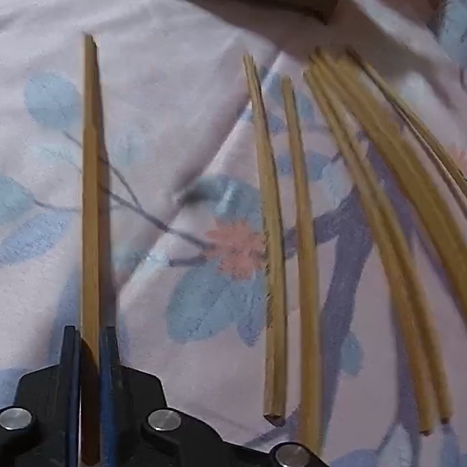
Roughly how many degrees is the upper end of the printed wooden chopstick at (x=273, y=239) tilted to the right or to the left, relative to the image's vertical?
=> left by 4 deg
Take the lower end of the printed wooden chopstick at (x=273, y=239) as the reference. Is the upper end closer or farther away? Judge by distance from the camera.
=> farther away
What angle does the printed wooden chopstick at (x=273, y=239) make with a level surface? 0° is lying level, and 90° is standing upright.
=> 0 deg
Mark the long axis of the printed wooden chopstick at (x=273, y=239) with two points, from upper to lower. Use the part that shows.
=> (x=248, y=54) and (x=272, y=425)
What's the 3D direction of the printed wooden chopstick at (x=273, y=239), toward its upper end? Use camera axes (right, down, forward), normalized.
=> [-0.01, -0.86, 0.50]
